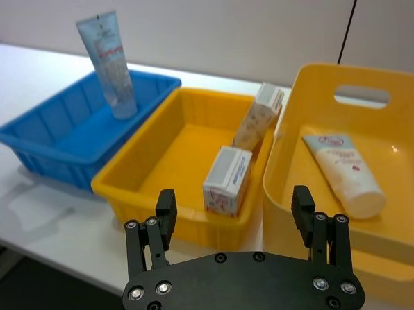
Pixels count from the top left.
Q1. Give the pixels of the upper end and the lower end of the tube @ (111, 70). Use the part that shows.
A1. (93, 14) and (127, 118)

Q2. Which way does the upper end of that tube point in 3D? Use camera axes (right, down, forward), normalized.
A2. (-0.11, -0.80, -0.59)

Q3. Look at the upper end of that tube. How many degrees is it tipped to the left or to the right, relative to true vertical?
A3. 1° right.

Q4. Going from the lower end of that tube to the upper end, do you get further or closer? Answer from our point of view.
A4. Closer.

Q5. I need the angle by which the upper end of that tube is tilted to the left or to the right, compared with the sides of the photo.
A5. 18° left.

